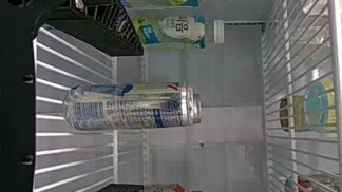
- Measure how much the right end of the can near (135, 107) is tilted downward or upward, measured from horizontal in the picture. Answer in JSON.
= {"direction": "up", "degrees": 3}
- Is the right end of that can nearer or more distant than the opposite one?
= nearer
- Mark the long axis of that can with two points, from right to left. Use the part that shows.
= (194, 103) and (65, 111)
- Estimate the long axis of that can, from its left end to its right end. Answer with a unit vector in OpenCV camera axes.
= x=0.98, y=-0.07, z=-0.17
